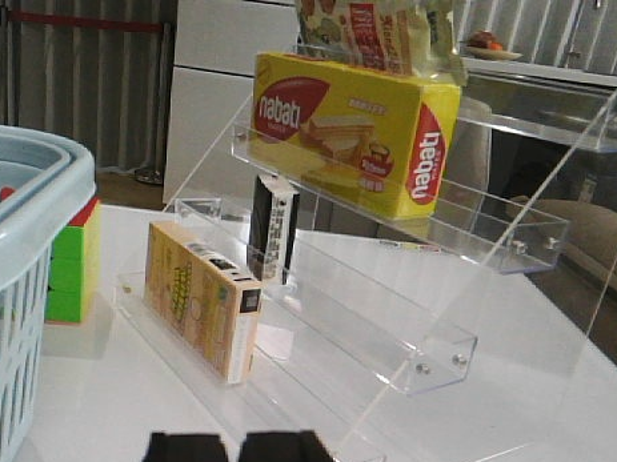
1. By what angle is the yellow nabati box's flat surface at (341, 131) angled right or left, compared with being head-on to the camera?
49° left
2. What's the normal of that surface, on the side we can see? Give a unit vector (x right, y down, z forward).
x=-0.78, y=0.10, z=-0.61
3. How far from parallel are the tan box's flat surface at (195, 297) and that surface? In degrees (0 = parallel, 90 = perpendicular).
2°
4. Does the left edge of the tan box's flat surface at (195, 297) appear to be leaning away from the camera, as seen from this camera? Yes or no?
Yes
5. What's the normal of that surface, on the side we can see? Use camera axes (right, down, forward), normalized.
x=-0.79, y=0.07, z=-0.61
